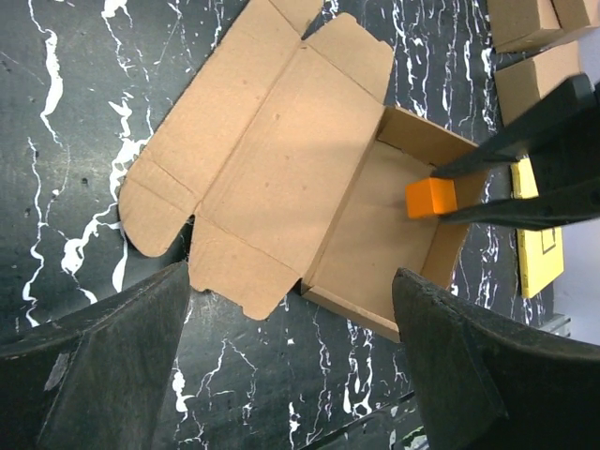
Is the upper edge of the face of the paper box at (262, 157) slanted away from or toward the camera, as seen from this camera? away from the camera
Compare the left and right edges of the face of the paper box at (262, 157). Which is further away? the right edge
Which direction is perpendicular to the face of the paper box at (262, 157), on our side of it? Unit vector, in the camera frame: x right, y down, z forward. (0.41, -0.11, -0.90)
